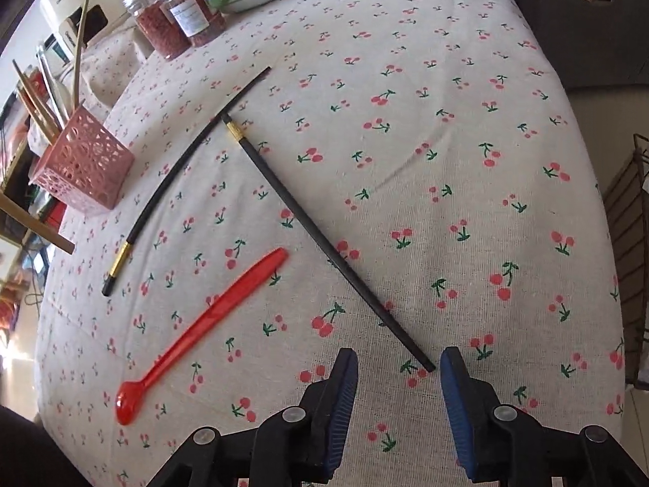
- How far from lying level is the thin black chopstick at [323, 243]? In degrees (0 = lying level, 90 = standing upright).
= 0 deg.
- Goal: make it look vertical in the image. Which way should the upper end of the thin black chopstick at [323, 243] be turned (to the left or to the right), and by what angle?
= Turn it right by 39 deg.
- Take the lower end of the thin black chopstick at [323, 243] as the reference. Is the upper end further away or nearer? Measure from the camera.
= Further away.
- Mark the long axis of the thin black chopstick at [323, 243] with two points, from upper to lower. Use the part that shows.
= [221, 112] and [433, 370]
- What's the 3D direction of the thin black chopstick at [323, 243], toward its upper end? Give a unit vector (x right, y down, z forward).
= [-0.55, -0.66, 0.51]
